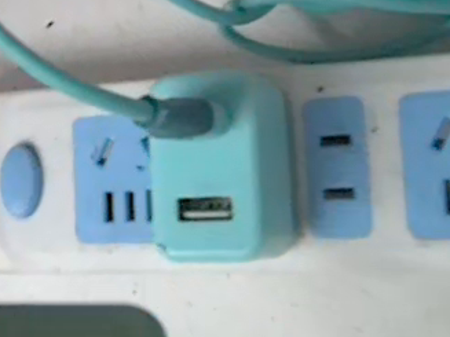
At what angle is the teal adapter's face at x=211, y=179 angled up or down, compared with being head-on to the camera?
up by 1°
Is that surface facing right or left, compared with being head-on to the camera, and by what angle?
left by 13°
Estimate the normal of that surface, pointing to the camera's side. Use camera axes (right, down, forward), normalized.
[-0.22, -0.03, -0.98]
